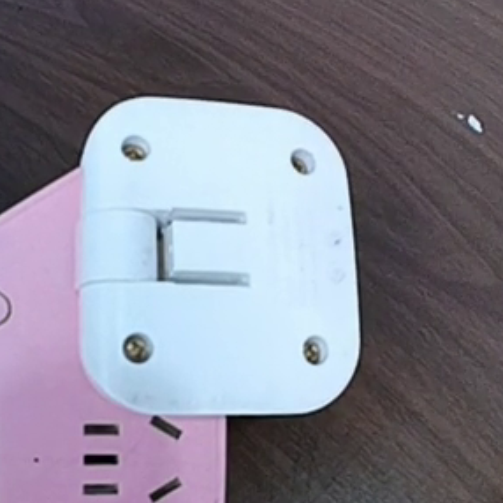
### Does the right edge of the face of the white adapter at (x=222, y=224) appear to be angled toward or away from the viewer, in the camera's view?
Away from the viewer

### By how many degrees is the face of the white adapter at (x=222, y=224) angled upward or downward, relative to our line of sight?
Upward by 20°

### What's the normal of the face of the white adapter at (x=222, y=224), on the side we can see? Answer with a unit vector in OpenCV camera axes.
(0.33, -0.28, -0.90)

